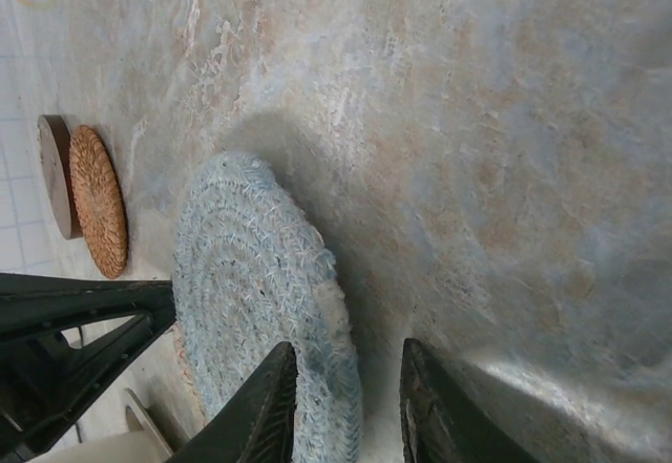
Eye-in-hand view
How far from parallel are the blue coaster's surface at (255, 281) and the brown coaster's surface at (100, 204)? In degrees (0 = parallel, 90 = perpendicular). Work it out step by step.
Normal (right, down, forward): [-0.76, 0.11, -0.64]
Other normal: [-0.72, 0.21, -0.66]
Result: 6 degrees.
